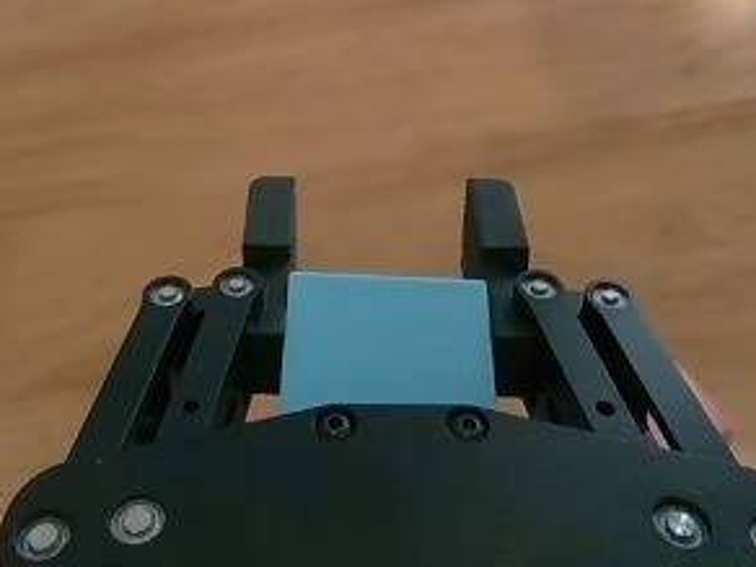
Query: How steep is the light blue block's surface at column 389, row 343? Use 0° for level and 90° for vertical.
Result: 8°.
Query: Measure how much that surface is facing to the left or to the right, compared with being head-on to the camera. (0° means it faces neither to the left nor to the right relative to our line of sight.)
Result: Right by 4°.
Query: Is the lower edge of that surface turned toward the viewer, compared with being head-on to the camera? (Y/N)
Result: Y
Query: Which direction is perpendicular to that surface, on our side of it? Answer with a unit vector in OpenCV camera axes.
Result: (0.05, -0.59, -0.80)
